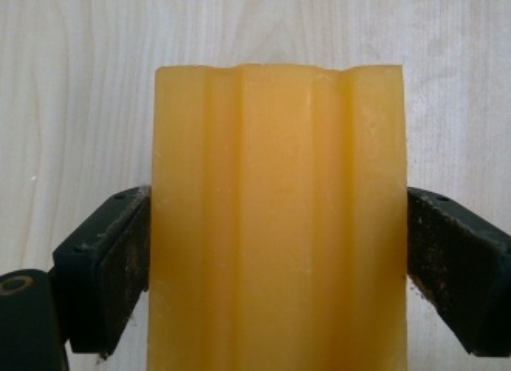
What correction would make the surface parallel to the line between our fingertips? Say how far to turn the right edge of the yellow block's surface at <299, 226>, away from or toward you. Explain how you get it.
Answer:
Normal (right, down, forward): x=0.07, y=-0.04, z=-1.00
Line between the fingertips: x=1.00, y=0.00, z=0.03
Result: Turn it 2° toward me
